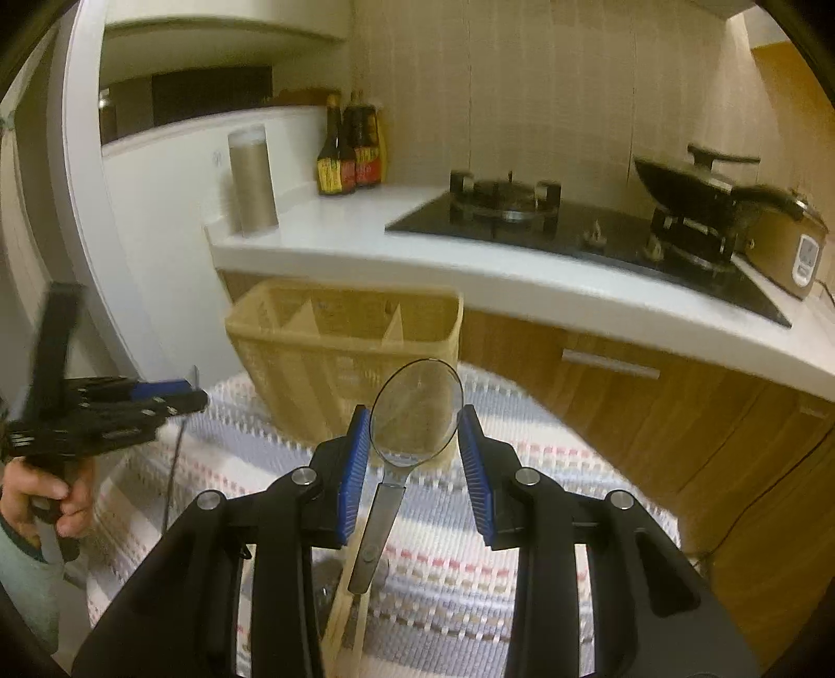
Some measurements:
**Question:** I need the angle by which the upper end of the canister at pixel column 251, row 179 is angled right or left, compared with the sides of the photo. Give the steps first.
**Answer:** Ends: upper column 246, row 127; lower column 259, row 231
Result: Left by 7 deg.

